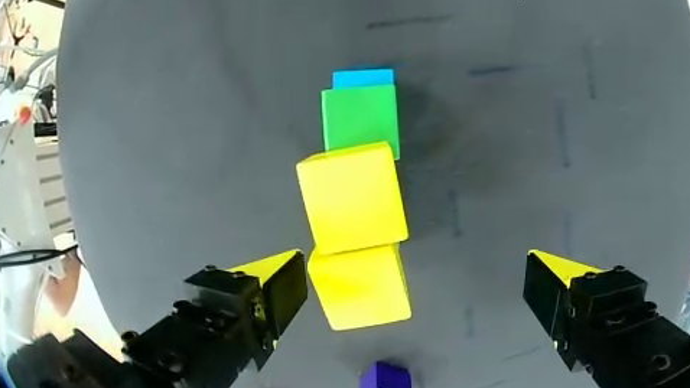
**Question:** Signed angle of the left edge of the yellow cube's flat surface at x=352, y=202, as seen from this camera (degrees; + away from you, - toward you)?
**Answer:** 6

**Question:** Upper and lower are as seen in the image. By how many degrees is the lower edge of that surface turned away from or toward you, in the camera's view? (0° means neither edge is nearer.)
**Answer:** 16° away

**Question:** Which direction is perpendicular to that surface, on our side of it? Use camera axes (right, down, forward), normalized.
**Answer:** (-0.12, 0.24, -0.96)

